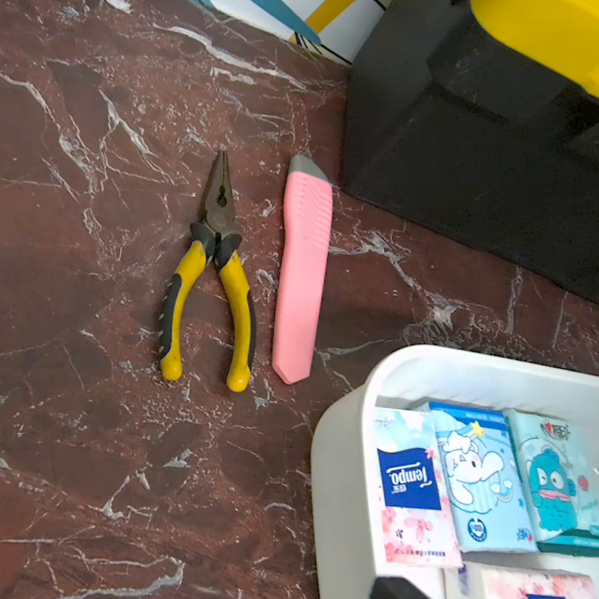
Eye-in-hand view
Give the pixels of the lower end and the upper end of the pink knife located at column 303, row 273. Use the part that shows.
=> column 292, row 384 and column 315, row 155
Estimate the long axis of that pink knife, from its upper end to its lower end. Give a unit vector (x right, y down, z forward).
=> (-0.08, 0.88, -0.47)
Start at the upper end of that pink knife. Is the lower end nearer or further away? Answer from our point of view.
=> Nearer
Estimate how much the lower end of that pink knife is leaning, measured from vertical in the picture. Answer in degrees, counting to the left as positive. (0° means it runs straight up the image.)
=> 6
